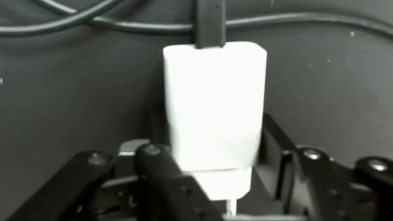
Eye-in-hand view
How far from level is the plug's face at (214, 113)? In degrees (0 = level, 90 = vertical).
5 degrees.
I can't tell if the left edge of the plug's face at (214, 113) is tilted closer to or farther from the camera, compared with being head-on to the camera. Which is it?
Closer.
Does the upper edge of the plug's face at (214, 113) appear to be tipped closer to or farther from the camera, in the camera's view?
Closer.
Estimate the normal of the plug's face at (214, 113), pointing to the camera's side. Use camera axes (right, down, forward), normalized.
[0.15, 0.31, -0.94]
